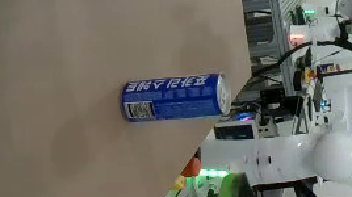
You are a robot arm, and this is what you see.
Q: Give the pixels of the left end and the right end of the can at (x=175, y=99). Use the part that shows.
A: (x=121, y=106) and (x=230, y=91)
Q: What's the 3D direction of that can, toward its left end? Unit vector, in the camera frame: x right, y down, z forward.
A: x=-0.92, y=0.13, z=0.37
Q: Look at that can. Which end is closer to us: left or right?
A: The right end.
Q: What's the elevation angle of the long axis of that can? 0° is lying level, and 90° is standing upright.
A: 86 deg.
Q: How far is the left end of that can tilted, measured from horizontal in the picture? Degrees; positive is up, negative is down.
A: -8
